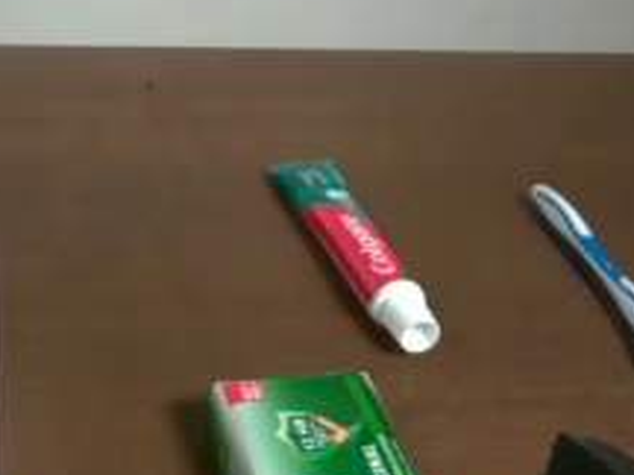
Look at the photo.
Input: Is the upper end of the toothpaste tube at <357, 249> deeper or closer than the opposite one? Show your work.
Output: Ends: upper <291, 154>; lower <427, 349>
Axis, lower to upper (right, down, forward): [-0.32, -0.53, 0.79]
Result: Deeper
